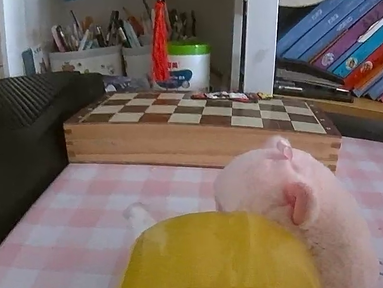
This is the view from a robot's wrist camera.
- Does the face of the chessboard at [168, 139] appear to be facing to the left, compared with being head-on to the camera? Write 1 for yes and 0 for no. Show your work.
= Normal (right, down, forward): [-0.12, 0.26, -0.96]
Result: 1
